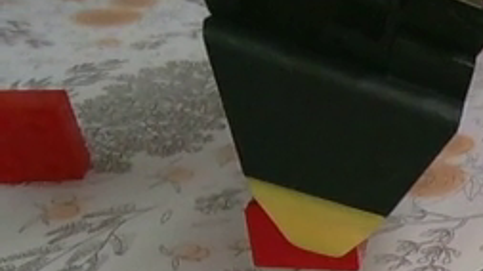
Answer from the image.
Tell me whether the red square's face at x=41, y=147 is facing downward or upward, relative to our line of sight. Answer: down
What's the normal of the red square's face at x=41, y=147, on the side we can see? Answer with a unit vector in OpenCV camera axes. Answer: (0.02, 0.34, -0.94)
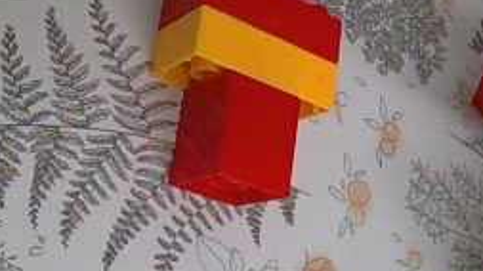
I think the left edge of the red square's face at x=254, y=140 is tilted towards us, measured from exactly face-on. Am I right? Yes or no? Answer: yes
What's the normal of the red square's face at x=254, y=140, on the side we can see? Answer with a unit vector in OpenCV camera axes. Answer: (0.57, -0.17, -0.81)
